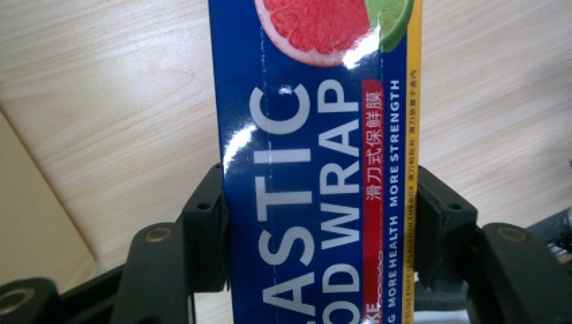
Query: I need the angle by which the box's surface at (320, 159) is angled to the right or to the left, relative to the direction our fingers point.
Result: Right by 2 degrees
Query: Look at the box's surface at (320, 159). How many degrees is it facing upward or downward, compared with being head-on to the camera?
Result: Down by 7 degrees
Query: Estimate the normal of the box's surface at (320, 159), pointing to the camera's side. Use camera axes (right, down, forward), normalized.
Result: [0.03, 0.13, -0.99]
